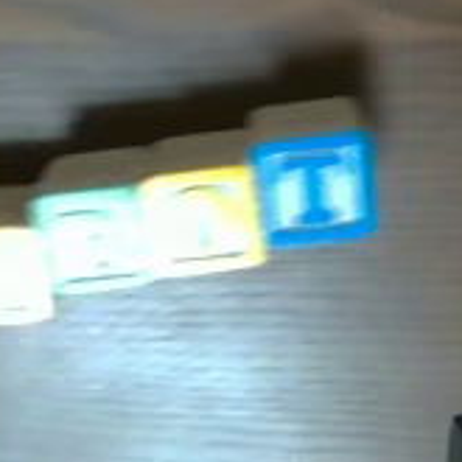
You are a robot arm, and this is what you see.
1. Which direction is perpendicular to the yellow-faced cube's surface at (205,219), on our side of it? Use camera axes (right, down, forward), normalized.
[0.01, 0.43, -0.90]
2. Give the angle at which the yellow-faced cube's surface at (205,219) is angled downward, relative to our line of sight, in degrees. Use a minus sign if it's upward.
25
